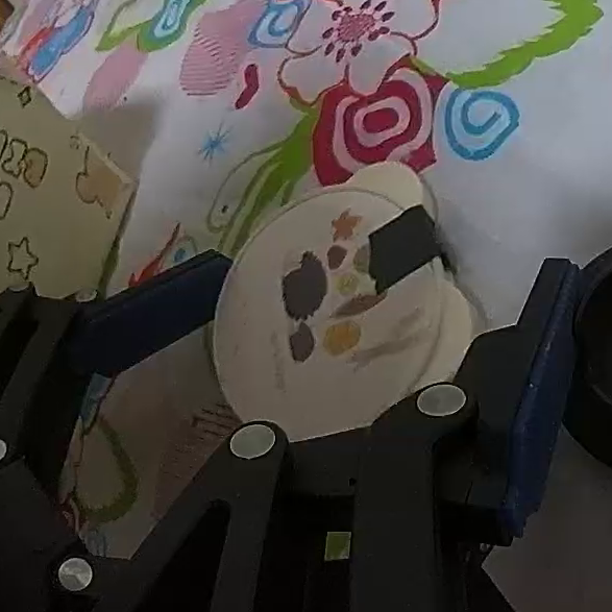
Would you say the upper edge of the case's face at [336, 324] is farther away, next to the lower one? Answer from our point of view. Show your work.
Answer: Normal (right, down, forward): [-0.57, -0.38, -0.73]
Result: Yes
